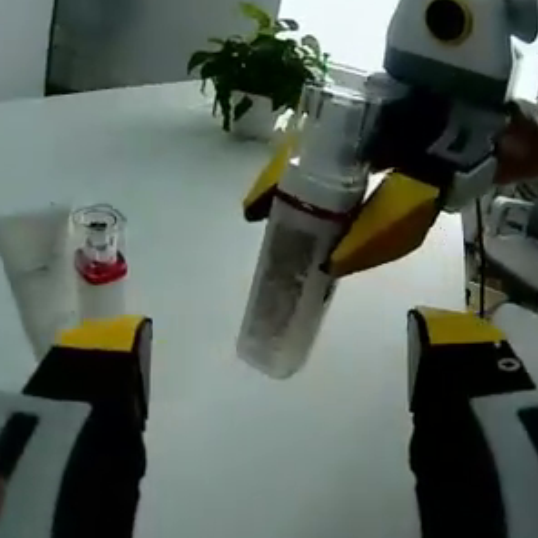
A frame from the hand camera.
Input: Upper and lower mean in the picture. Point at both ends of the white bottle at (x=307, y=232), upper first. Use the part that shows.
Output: (x=344, y=88) and (x=265, y=374)
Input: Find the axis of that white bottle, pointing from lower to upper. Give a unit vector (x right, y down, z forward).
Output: (0.21, -0.86, -0.47)
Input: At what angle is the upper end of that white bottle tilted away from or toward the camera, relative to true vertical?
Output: 8 deg away
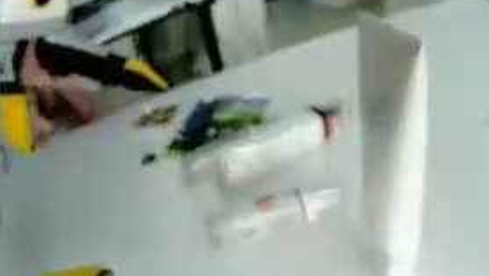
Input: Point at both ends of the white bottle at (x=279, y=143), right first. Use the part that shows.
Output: (x=342, y=115) and (x=216, y=171)
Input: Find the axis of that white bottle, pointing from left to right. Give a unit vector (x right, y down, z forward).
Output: (0.88, -0.37, 0.28)
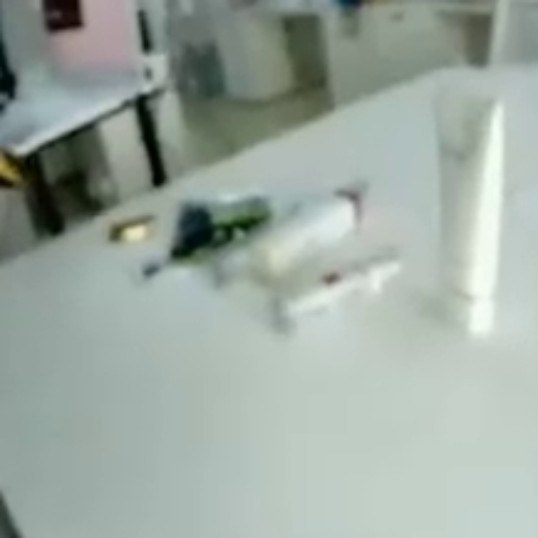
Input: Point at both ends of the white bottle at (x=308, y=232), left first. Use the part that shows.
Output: (x=249, y=265) and (x=366, y=198)
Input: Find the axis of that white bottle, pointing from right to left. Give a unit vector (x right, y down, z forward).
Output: (-0.75, 0.44, -0.50)
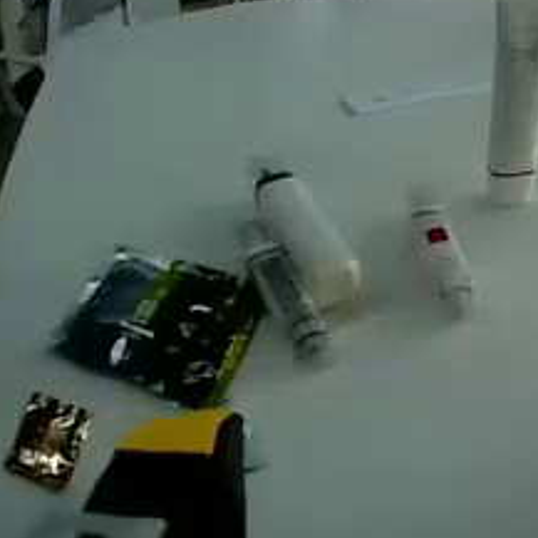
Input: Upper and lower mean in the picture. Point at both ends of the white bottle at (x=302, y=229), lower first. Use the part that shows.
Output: (x=349, y=298) and (x=258, y=158)
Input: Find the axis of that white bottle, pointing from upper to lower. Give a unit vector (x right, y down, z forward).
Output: (0.34, 0.61, -0.72)
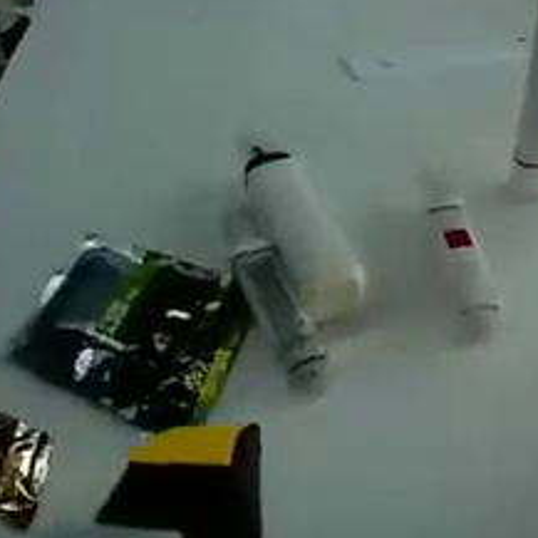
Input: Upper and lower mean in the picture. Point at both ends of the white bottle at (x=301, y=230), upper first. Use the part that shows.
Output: (x=256, y=146) and (x=351, y=312)
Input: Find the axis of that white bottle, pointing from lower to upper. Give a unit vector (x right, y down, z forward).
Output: (-0.34, -0.68, 0.65)
